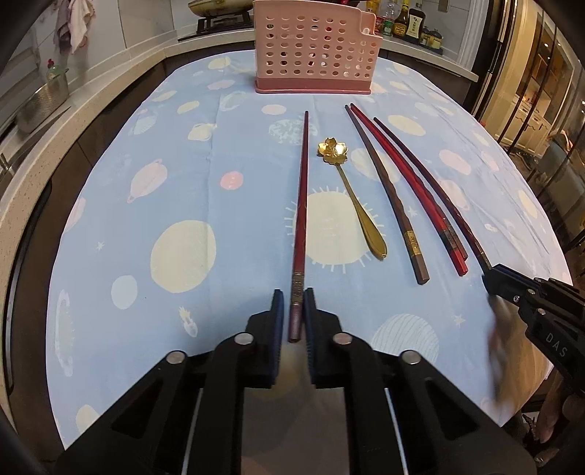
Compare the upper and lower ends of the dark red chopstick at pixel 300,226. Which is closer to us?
Lower
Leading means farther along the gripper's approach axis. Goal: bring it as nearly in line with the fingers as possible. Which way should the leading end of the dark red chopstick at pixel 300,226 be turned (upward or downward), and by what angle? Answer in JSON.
{"turn": "down", "degrees": 43}
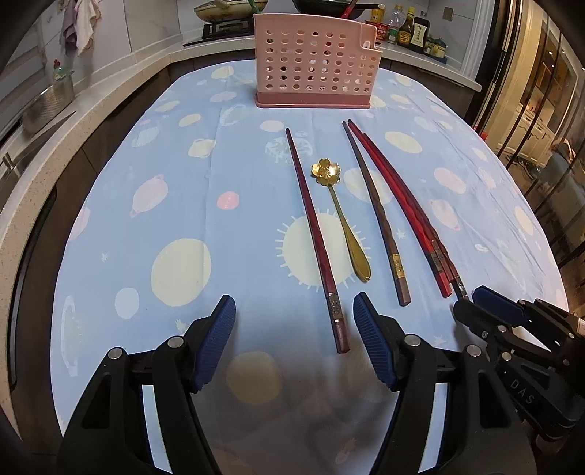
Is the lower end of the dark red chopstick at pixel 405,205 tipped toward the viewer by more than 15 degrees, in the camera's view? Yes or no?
Yes
